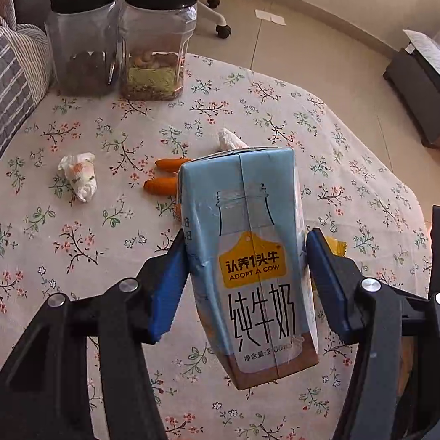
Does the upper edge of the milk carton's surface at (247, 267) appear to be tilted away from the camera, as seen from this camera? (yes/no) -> no
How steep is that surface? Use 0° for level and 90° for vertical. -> 30°
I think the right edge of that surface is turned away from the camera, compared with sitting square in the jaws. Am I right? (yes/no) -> yes
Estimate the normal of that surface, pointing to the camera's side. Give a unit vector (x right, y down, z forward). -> [0.05, 0.13, -0.99]
